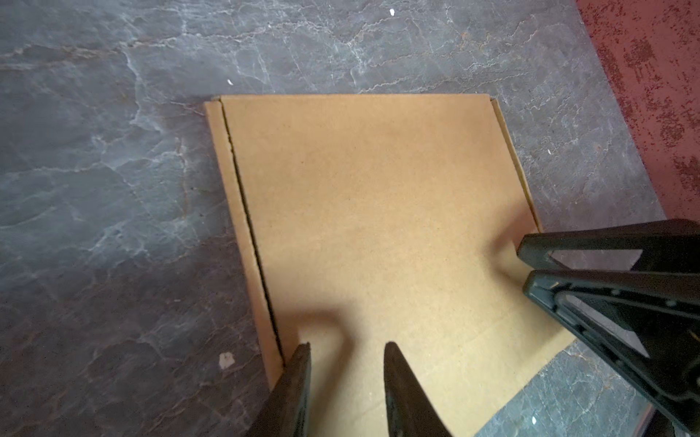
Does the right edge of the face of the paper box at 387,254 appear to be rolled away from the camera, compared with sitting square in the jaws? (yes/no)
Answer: yes
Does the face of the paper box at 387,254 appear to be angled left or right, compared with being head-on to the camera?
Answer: right
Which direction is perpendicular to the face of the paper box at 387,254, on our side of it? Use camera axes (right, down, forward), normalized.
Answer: x=0.40, y=-0.23, z=-0.89
